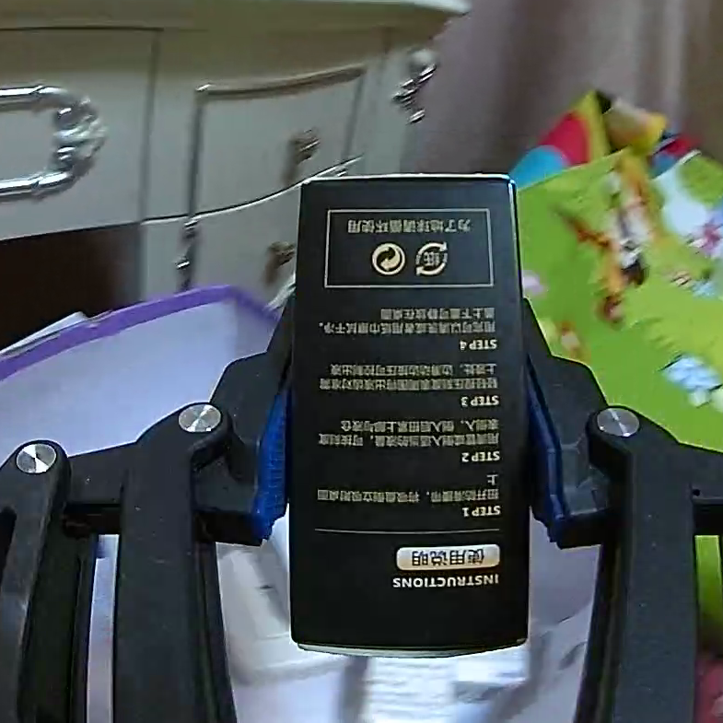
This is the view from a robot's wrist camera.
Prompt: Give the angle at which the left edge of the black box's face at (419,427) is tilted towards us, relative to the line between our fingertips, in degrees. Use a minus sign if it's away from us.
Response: -2

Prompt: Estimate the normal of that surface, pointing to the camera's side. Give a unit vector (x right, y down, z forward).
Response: (-0.09, -0.11, -0.99)

